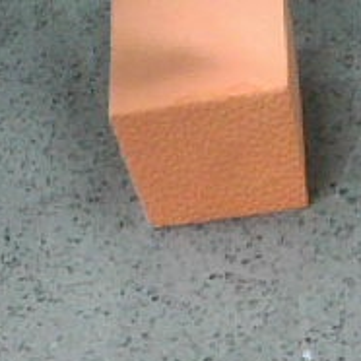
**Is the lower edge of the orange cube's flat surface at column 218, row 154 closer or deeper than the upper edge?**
Deeper.

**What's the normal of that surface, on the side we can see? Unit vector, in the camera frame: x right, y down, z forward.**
[-0.01, 0.75, -0.66]

